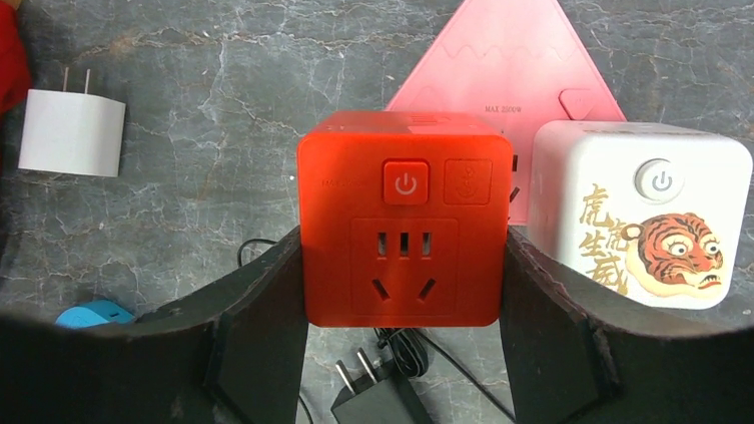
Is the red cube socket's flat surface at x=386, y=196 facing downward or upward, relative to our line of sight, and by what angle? 14° down
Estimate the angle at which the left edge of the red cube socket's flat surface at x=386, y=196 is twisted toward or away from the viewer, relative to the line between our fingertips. 2° toward
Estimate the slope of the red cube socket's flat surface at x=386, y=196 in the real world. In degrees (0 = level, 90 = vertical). 15°
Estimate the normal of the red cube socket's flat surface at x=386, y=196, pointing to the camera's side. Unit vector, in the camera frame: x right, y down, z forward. [-0.05, 0.27, -0.96]
